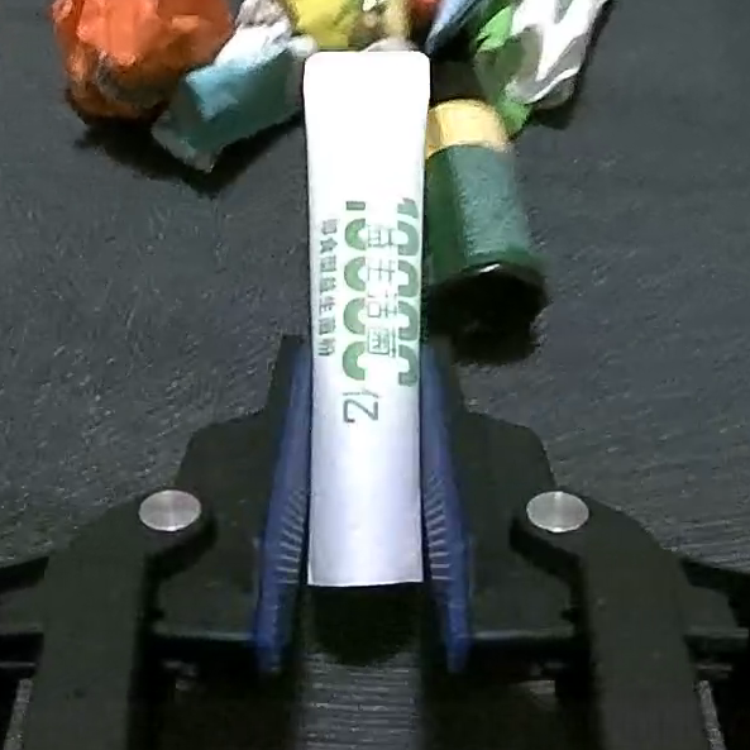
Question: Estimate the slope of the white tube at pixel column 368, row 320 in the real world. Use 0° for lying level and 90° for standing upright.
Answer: 23 degrees.

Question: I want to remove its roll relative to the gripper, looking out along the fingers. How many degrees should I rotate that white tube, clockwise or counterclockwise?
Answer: 0 degrees.

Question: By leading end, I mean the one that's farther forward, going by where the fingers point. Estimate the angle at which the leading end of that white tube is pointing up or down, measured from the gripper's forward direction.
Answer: Up by 53 degrees.

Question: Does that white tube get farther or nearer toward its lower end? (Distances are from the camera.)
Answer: Nearer.

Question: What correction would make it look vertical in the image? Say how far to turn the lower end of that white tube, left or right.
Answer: 0 degrees.

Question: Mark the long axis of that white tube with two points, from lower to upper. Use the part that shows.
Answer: column 369, row 587 and column 367, row 50

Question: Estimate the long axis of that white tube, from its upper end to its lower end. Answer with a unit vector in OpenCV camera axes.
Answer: (0.01, 0.99, -0.14)

